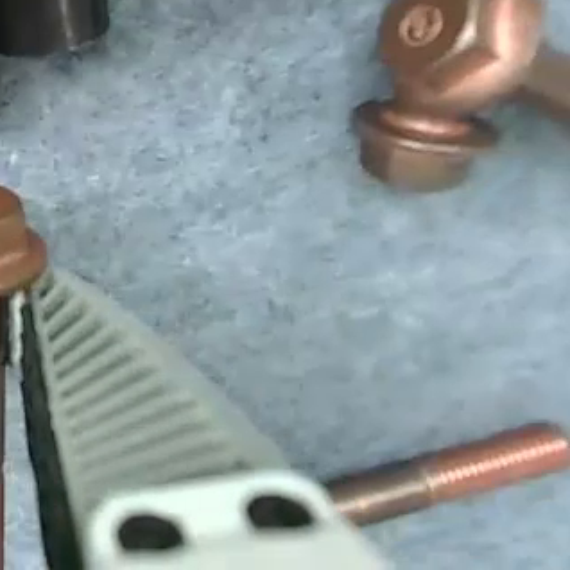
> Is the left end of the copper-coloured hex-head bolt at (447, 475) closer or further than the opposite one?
closer
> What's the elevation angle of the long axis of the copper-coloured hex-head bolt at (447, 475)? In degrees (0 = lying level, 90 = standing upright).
0 deg
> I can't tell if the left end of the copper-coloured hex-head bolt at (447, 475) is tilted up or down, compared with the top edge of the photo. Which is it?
down
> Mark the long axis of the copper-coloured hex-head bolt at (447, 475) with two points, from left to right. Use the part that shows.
(334, 506) and (568, 440)
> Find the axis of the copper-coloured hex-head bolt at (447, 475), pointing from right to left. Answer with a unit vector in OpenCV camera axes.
[-0.94, 0.34, -0.08]
